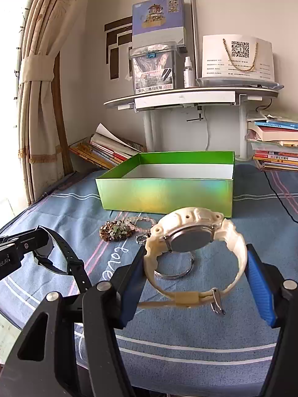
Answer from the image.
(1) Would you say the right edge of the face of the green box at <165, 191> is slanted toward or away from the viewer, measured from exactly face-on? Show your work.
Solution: Normal (right, down, forward): [-0.40, 0.47, -0.79]
Result: Toward
